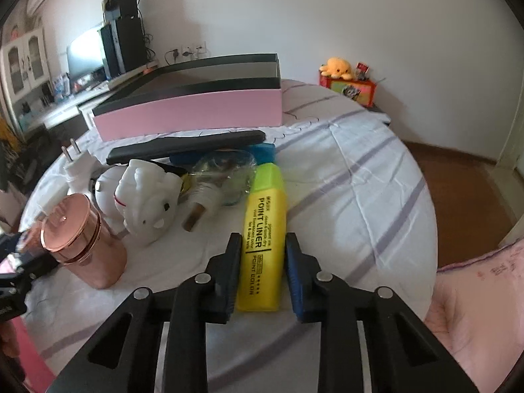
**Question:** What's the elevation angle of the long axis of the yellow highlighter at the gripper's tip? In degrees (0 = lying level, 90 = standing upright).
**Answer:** 6°

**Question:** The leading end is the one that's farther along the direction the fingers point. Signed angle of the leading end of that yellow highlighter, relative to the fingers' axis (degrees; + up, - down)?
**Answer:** 36

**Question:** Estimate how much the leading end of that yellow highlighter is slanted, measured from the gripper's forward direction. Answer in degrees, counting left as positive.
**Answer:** -6

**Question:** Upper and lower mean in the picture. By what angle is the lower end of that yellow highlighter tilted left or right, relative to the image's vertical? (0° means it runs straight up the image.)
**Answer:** left by 5°

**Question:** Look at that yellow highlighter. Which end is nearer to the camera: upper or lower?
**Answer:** the lower end

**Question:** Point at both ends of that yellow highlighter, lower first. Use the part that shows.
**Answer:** (256,313) and (270,162)

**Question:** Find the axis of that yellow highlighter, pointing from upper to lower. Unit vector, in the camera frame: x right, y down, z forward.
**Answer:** (-0.08, 0.79, -0.61)

